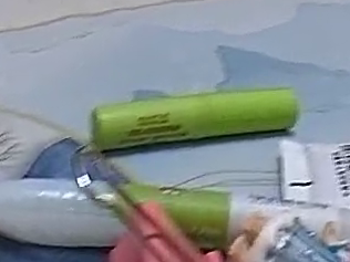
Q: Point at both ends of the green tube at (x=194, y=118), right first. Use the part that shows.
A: (x=298, y=107) and (x=89, y=131)
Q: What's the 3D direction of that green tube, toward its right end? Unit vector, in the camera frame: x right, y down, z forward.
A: x=0.93, y=-0.13, z=0.36
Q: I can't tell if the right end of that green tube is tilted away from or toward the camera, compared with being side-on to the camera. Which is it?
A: away from the camera
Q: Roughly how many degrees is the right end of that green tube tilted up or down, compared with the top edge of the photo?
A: 7 deg up
